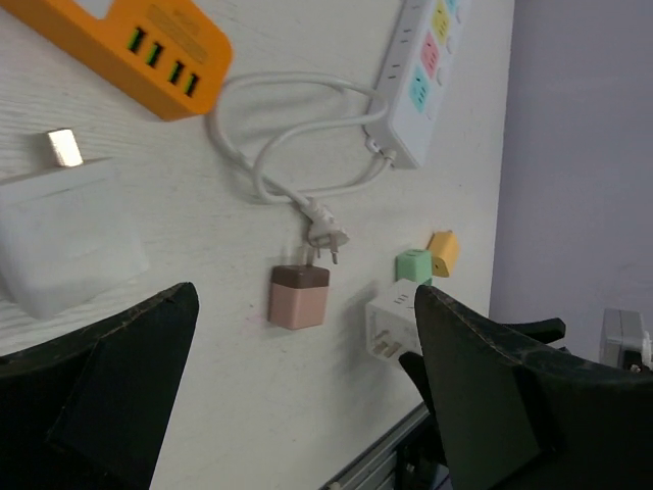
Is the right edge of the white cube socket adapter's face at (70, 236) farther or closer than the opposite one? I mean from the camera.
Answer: farther
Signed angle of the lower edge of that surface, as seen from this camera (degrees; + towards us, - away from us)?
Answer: -5
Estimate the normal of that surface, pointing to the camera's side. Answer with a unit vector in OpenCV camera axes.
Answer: (0.78, 0.11, -0.62)
